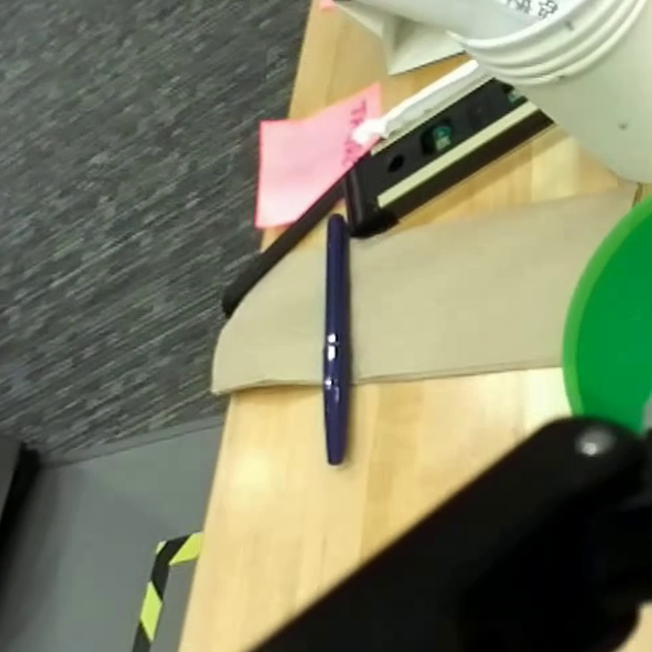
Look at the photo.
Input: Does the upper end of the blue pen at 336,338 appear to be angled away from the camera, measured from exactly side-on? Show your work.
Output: Ends: upper 338,214; lower 335,464
Axis, lower to upper (right, down, forward): x=0.01, y=-0.83, z=0.55
Result: Yes.
